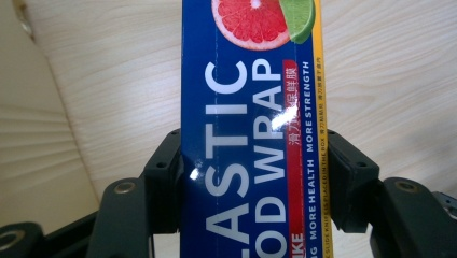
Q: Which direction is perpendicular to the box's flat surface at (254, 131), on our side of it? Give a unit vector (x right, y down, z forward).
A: x=0.03, y=-0.12, z=-0.99
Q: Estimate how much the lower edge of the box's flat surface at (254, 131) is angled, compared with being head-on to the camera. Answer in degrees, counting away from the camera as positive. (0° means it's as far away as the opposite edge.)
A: -6
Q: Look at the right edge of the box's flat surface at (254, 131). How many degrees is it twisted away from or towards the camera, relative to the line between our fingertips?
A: Away from the camera by 2 degrees.
